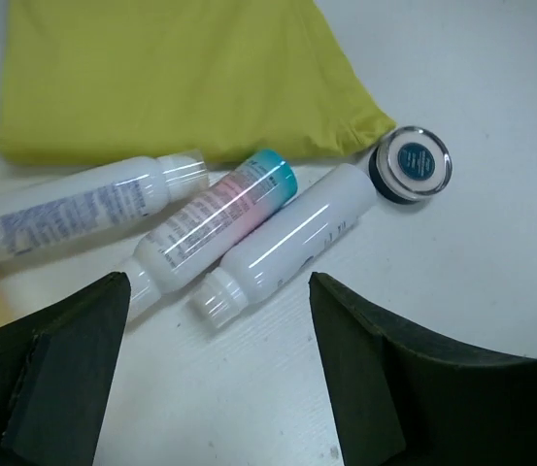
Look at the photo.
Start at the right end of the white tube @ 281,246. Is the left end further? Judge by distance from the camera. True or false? false
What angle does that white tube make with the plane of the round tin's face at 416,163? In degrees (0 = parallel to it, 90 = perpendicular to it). 1 degree
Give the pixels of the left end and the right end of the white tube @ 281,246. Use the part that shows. 200,315 and 365,174
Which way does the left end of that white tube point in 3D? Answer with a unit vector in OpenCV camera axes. x=-0.73, y=0.60, z=-0.33
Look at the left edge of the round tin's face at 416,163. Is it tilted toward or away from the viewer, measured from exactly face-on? toward the viewer
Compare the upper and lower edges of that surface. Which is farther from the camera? the upper edge
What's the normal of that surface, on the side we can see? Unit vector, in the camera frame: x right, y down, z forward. x=0.23, y=-0.22, z=-0.95
